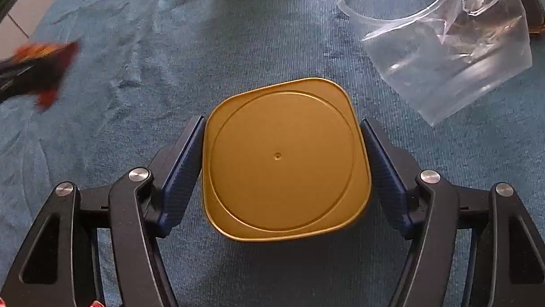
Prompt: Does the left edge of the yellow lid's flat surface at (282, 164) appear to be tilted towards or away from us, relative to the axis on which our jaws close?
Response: away

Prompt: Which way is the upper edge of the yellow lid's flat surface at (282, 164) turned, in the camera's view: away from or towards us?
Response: away

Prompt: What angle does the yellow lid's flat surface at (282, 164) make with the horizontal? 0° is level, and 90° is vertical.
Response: 3°

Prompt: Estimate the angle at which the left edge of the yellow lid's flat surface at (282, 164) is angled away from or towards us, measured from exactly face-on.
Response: 13° away

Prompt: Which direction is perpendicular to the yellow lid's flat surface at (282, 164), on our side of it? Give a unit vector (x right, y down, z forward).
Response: (-0.25, -0.30, -0.92)

